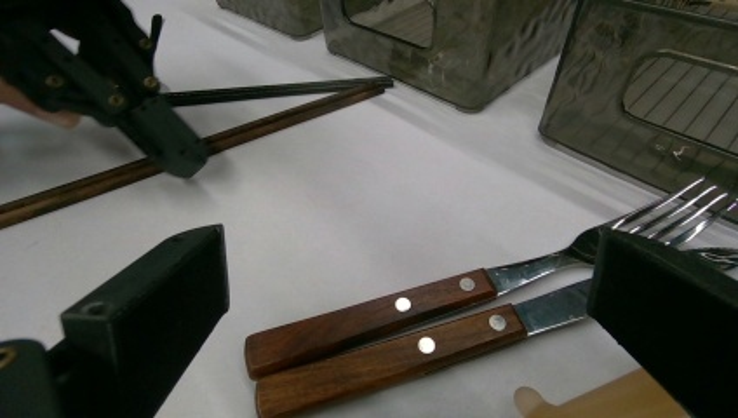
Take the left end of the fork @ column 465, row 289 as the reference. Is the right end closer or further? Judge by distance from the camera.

Further

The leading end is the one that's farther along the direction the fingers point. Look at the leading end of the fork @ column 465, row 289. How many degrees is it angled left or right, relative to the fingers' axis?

Right by 75°

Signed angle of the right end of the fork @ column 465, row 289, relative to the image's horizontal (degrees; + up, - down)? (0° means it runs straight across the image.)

19

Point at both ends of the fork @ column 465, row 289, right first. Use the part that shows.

column 732, row 198 and column 247, row 362

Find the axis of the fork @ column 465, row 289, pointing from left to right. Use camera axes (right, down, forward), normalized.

x=0.95, y=-0.26, z=0.19

